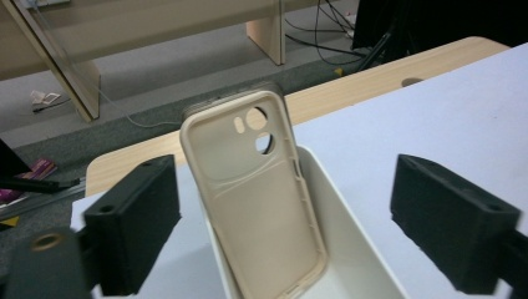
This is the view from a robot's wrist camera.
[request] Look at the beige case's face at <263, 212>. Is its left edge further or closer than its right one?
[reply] Closer
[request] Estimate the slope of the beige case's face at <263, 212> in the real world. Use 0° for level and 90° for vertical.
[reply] 55 deg
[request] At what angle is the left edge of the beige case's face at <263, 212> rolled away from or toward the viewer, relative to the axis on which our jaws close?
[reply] Toward by 26 deg
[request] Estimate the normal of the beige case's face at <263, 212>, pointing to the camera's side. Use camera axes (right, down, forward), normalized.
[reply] [0.44, 0.06, -0.90]
